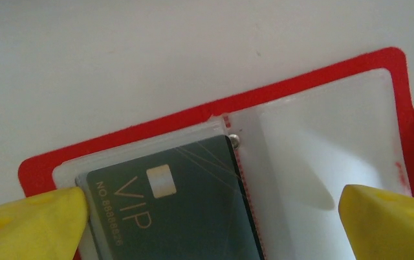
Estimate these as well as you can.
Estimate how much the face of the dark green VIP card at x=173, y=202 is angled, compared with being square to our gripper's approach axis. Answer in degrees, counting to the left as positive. -4
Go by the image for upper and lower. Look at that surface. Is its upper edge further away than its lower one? No.
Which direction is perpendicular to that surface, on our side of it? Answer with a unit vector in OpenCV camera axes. x=0.05, y=0.10, z=-0.99
